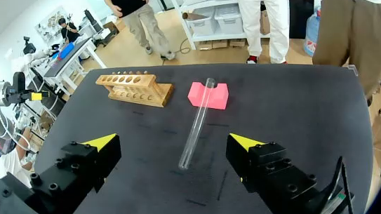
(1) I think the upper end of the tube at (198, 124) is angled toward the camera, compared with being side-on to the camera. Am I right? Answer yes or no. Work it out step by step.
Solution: Ends: upper (211, 78); lower (182, 169)
Axis, lower to upper (right, down, forward): (0.30, -0.90, 0.31)
Result: No
